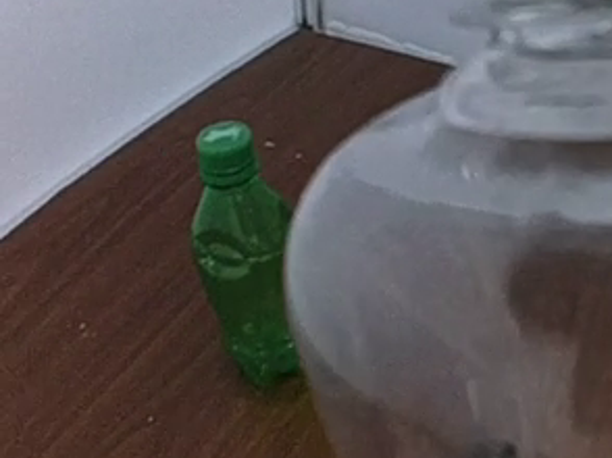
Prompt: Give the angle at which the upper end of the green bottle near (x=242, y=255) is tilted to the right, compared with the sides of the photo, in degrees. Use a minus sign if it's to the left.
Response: -8

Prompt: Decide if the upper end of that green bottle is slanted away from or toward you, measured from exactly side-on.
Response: toward

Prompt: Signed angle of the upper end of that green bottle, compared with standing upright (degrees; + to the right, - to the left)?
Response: 7

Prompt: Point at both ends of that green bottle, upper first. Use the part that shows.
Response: (x=229, y=122) and (x=265, y=386)

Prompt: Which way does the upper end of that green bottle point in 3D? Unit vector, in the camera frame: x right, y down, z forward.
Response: x=-0.05, y=-0.86, z=-0.50

